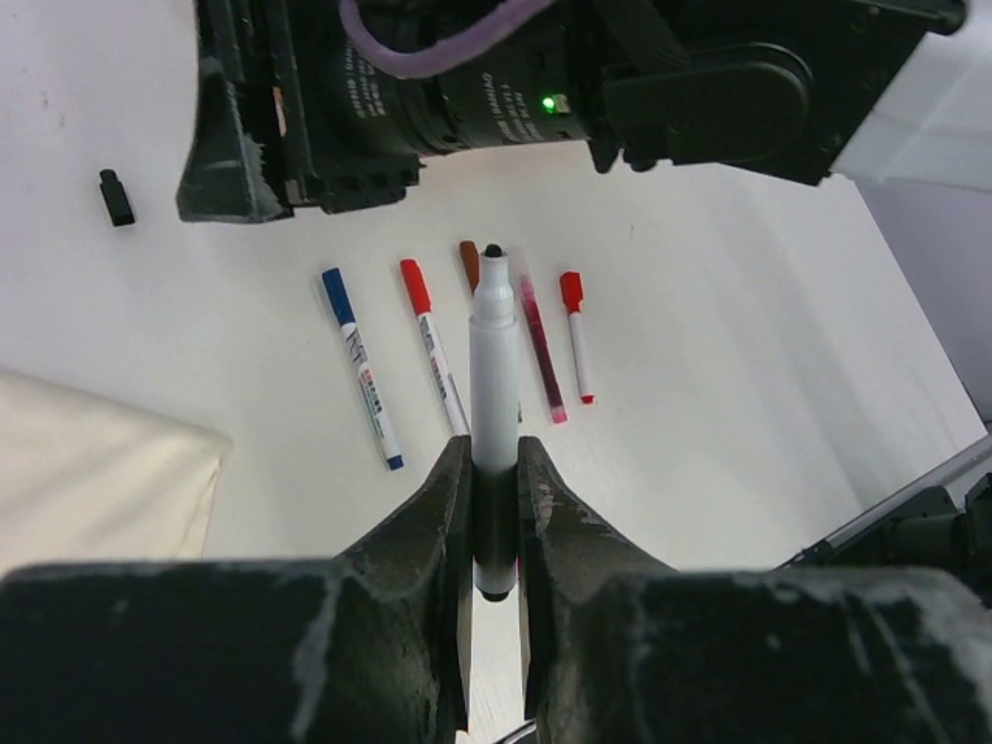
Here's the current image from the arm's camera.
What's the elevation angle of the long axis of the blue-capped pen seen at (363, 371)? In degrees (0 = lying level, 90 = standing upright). 1 degree
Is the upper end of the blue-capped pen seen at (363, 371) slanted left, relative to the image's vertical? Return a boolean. True
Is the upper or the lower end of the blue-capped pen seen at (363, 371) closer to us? Lower
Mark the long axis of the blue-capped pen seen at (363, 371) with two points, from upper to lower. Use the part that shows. (329, 270) and (396, 469)
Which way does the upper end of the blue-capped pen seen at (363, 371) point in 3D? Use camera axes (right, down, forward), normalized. (-0.35, -0.92, 0.17)
